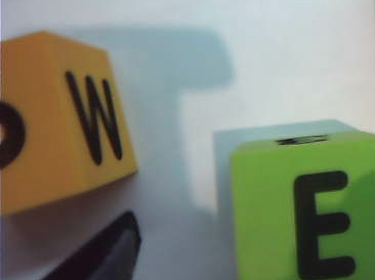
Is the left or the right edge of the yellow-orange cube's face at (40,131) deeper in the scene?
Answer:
left
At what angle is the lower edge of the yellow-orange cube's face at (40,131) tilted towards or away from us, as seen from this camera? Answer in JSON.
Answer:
{"direction": "away", "degrees": 1}
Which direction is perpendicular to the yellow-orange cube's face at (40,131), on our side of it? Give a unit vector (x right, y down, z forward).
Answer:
(-0.18, 0.05, -0.98)
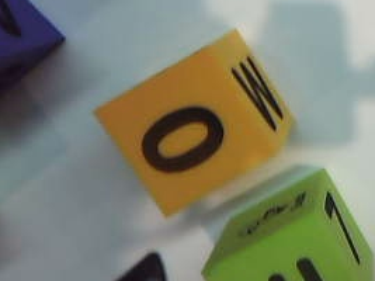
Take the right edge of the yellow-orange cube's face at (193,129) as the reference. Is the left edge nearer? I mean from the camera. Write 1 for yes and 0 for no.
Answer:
0
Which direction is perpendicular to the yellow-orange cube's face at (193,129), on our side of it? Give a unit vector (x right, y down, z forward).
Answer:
(-0.25, 0.30, -0.92)
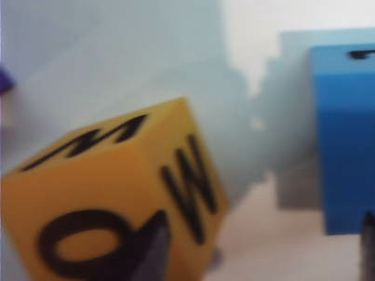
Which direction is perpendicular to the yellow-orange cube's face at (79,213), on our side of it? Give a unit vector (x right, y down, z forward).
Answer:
(-0.27, 0.37, -0.89)
